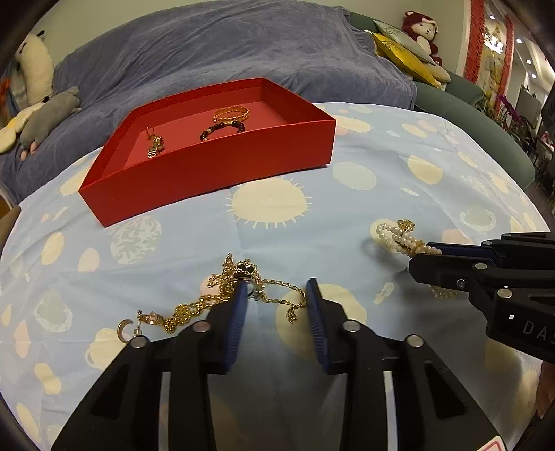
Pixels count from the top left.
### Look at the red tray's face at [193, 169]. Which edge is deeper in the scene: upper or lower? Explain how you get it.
Normal (right, down, forward): x=0.34, y=0.72, z=-0.60
Result: the lower edge

